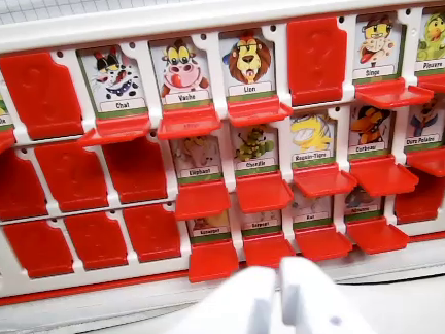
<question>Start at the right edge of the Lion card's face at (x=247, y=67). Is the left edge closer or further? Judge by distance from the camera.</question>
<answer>closer</answer>
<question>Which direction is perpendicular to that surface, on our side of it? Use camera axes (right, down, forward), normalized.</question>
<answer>x=0.08, y=0.37, z=-0.93</answer>
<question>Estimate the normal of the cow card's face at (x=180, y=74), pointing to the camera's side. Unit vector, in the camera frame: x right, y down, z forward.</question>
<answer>x=0.07, y=0.36, z=-0.93</answer>
